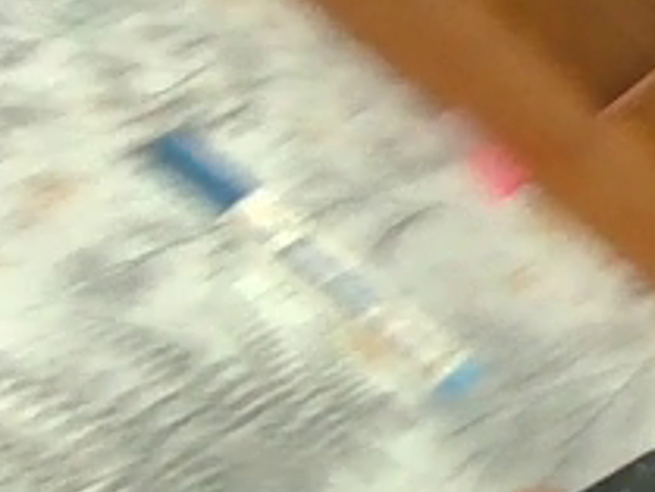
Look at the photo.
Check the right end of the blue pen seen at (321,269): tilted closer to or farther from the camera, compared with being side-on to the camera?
Closer to the camera
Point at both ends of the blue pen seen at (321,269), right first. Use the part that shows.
(465,393) and (163,133)
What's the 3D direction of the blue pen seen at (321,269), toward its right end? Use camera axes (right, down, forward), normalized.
x=0.70, y=0.69, z=-0.15
